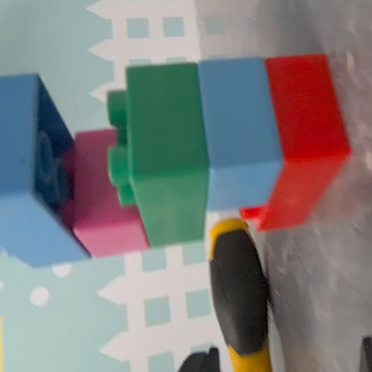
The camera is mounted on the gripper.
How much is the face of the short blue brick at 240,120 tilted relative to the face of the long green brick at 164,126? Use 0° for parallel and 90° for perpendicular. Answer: 2 degrees
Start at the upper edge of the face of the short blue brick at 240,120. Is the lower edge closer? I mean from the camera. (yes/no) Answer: Yes
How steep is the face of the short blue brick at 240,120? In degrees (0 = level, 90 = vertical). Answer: 90 degrees
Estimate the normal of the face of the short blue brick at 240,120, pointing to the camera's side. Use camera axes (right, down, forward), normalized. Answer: (-0.01, -0.34, -0.94)
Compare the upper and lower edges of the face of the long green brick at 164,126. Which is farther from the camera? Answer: Upper
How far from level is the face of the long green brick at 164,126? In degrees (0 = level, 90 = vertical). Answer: 88 degrees
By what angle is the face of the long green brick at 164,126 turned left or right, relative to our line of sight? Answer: 5 degrees left
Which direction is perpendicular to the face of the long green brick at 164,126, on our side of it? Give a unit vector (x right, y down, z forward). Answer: (-0.04, -0.32, -0.94)
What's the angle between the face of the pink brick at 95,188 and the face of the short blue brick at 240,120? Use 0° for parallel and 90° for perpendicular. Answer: 4 degrees
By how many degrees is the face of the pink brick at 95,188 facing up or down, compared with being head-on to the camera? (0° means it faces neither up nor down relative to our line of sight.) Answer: 17 degrees up
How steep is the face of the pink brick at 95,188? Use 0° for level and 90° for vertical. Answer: 88 degrees
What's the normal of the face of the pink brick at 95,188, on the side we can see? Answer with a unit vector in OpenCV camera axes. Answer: (-0.04, -0.28, -0.96)
